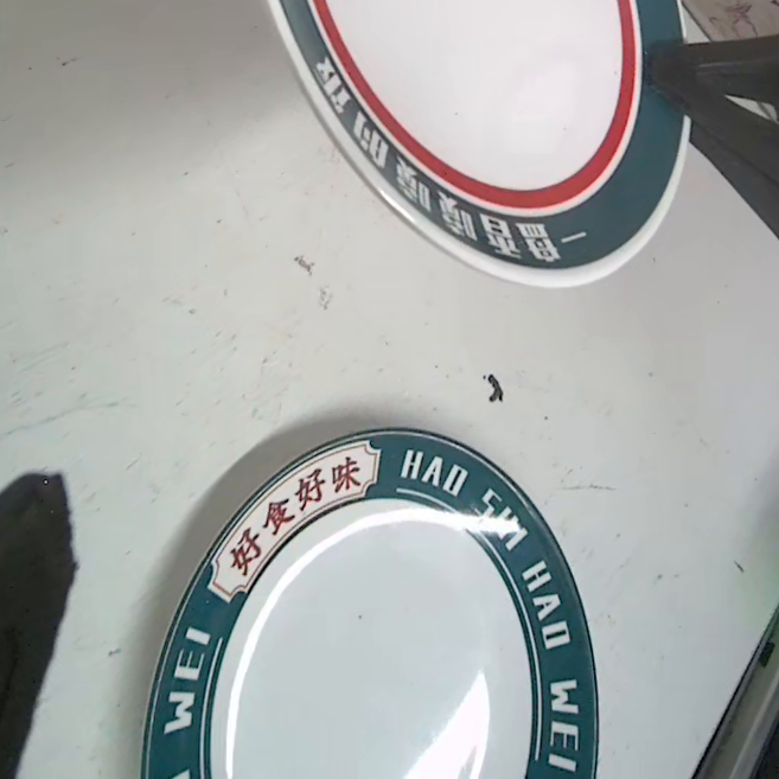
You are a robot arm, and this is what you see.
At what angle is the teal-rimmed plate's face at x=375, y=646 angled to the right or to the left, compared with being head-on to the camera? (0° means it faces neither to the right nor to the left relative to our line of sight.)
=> 21° to the right.
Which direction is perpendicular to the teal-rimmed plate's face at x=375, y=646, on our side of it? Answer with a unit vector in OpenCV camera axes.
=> [0.37, -0.14, -0.92]
